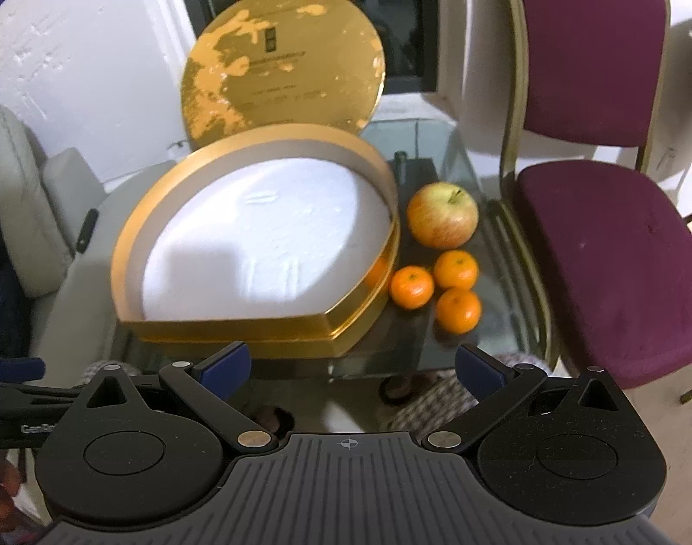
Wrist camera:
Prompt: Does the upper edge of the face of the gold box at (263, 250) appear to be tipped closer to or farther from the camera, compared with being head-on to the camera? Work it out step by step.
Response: Normal (right, down, forward): [-0.13, -0.54, -0.83]
Result: farther

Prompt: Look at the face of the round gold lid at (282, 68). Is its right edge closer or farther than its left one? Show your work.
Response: Normal (right, down, forward): [-0.10, 0.32, -0.94]
Result: closer

